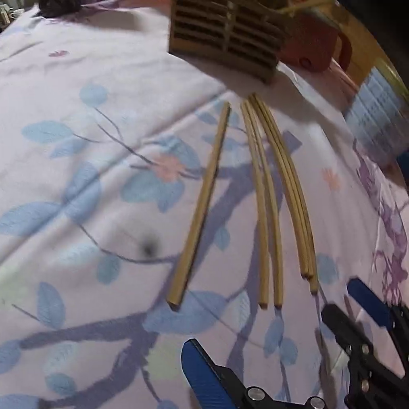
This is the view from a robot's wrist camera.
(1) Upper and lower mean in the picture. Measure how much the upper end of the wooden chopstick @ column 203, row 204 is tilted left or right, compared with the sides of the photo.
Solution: 15 degrees right
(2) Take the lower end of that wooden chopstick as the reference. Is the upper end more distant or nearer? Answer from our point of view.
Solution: More distant
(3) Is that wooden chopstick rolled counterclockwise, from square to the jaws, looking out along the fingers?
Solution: No
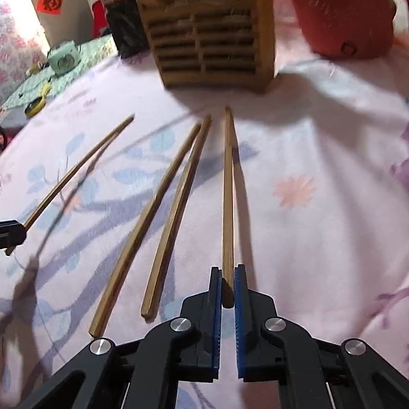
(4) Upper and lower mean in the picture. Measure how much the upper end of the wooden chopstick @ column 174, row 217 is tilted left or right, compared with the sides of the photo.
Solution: 17 degrees right
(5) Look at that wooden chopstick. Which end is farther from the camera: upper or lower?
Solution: The upper end
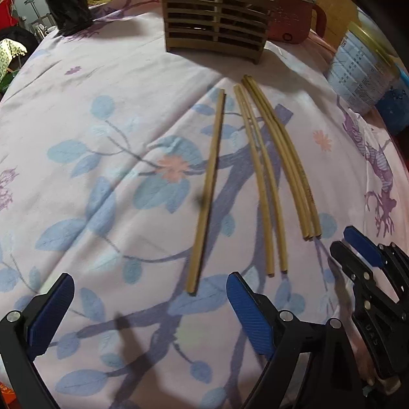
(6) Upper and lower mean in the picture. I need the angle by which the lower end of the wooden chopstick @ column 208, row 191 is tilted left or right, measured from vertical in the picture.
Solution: 9 degrees left
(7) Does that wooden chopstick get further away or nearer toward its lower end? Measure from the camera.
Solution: Nearer
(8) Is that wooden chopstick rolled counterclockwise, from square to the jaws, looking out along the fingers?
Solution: No
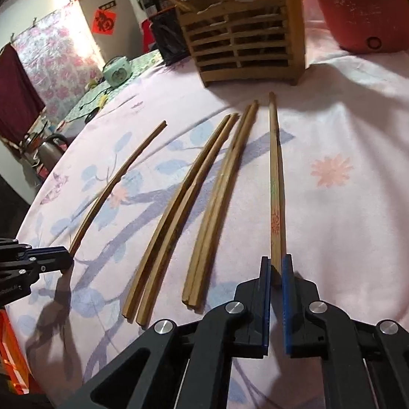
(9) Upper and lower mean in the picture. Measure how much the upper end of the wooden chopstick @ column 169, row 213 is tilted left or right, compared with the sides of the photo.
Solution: 27 degrees right
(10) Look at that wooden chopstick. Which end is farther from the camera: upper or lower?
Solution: The upper end
